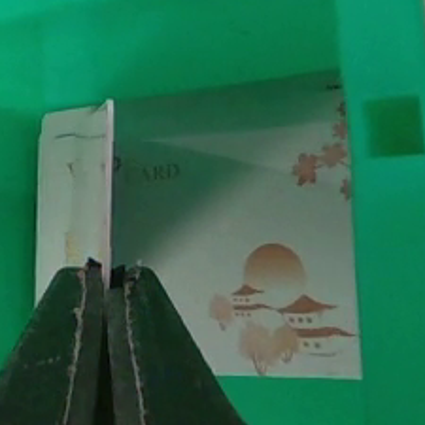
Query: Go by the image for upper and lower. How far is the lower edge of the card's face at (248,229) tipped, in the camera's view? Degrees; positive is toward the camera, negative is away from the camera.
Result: 1
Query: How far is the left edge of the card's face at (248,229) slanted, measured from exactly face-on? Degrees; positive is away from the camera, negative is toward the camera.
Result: 23
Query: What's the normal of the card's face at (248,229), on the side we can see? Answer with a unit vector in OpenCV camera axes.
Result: (-0.44, -0.03, -0.90)
